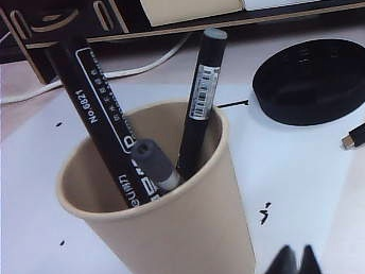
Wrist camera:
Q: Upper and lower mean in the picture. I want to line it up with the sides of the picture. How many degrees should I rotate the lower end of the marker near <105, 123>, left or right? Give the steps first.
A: Ends: lower <142, 206>; upper <66, 39>
Result: Turn it 24 degrees left
